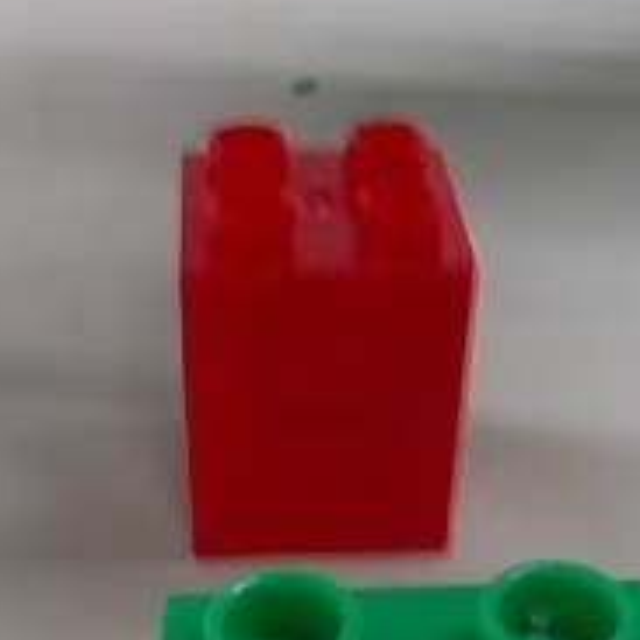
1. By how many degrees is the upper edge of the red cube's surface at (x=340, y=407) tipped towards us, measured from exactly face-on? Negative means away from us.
27
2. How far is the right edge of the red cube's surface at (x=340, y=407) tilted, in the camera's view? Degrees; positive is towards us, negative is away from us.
-5
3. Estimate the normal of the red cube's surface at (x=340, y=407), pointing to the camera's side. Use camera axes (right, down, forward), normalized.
[0.07, 0.40, -0.91]
